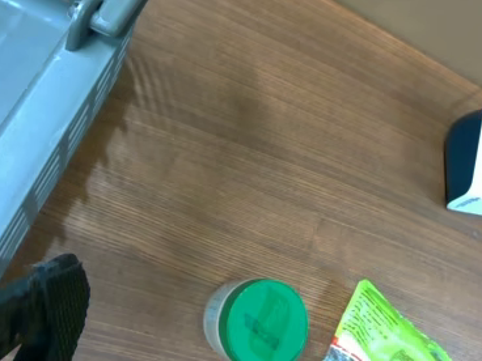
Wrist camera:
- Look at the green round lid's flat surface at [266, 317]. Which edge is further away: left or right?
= The right edge
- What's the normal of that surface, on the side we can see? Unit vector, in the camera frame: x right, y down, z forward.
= (0.25, -0.22, -0.94)
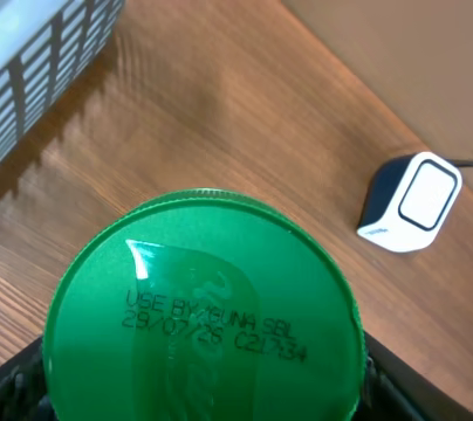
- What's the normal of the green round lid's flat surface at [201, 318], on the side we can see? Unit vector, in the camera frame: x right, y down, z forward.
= (0.08, 0.07, -0.99)
